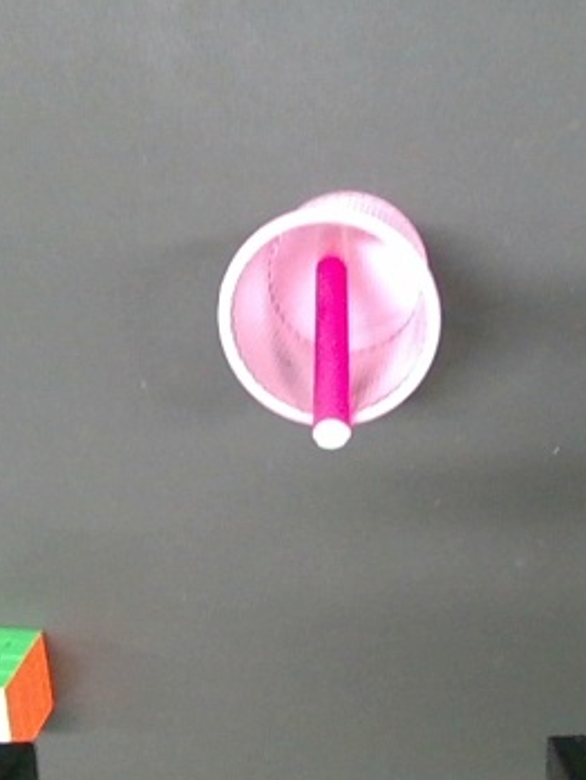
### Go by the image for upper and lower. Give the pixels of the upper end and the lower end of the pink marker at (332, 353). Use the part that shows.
(330, 255) and (333, 448)

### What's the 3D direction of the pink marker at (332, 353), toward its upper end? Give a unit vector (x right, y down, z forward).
(0.01, -0.81, 0.59)

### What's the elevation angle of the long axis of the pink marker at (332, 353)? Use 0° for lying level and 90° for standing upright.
54°.

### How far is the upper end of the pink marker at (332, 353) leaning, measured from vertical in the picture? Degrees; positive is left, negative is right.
1

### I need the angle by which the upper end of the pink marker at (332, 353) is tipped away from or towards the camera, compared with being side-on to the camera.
Away by 39°.

